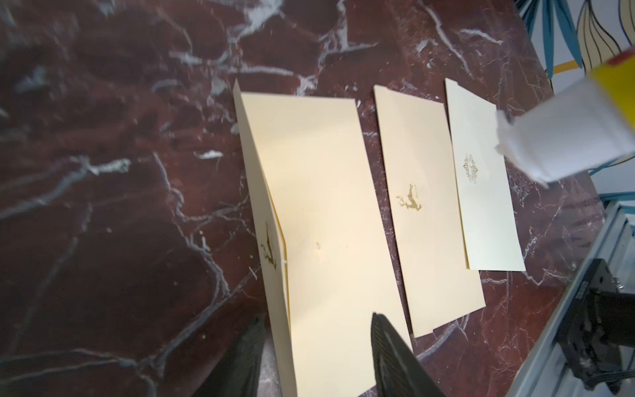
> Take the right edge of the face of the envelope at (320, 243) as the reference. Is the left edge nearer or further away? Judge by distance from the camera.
nearer
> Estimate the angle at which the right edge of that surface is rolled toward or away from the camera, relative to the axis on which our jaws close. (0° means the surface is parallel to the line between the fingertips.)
25° away
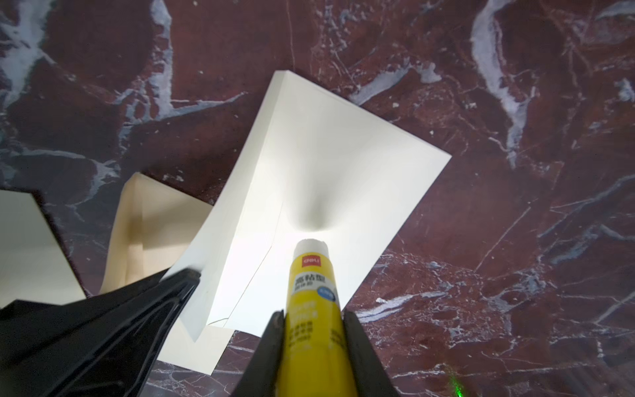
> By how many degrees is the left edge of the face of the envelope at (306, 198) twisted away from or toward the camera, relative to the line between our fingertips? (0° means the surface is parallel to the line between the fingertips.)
2° away
